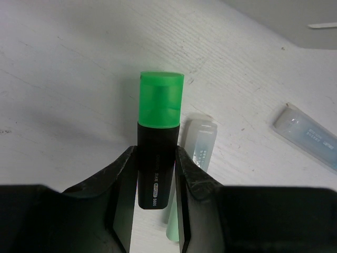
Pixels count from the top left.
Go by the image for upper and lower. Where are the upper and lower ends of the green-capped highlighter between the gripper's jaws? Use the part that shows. <163, 71> and <152, 209>
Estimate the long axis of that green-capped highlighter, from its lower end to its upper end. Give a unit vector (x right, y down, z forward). x=0.09, y=-0.91, z=-0.40
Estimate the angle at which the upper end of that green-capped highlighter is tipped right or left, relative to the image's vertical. 4 deg right.
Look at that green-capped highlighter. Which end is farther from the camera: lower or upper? Lower.
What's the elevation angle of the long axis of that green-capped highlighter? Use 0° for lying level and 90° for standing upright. 3 deg.
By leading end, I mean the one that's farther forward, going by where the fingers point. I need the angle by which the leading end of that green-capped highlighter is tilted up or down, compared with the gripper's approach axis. 64 deg up.
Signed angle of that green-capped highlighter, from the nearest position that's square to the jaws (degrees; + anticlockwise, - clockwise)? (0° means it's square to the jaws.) -5
